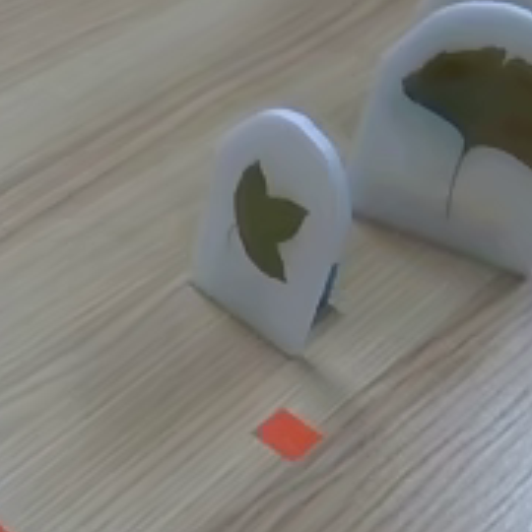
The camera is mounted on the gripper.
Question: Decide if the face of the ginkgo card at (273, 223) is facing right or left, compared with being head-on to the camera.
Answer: Left

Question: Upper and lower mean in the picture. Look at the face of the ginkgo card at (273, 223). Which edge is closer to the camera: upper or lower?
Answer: Upper

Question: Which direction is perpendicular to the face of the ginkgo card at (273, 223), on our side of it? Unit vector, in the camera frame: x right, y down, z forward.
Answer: (-0.64, 0.34, -0.69)

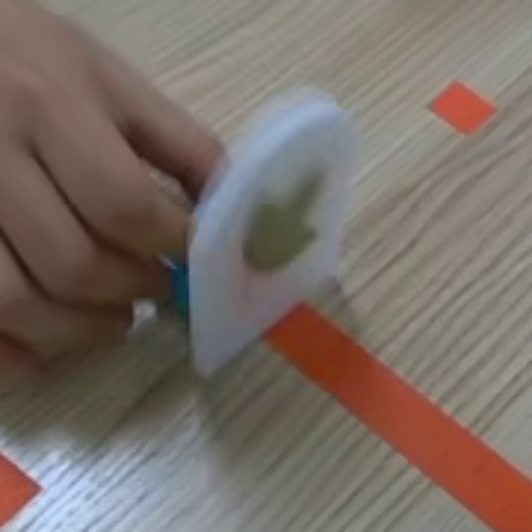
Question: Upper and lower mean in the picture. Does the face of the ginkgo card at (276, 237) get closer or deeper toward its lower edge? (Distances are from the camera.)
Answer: Deeper

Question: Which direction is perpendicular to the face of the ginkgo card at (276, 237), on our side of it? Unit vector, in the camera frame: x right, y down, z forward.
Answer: (0.72, 0.54, -0.43)

